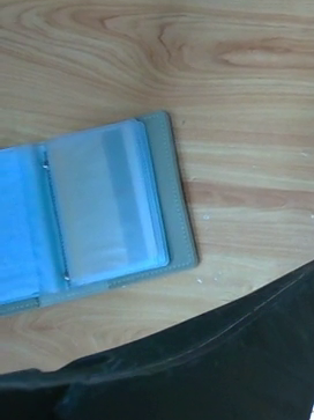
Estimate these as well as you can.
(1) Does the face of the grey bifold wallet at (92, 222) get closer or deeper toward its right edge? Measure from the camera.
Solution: closer
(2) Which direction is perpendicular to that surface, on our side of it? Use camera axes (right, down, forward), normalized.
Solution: x=-0.56, y=-0.10, z=-0.82
